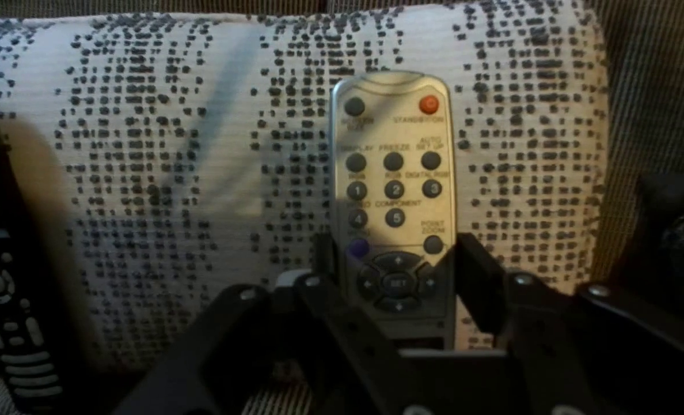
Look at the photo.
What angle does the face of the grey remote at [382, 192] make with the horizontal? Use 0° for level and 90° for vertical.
8°

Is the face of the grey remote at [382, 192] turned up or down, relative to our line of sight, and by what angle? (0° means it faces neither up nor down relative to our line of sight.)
2° up

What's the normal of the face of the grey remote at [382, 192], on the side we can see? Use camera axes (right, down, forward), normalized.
x=0.05, y=0.00, z=-1.00

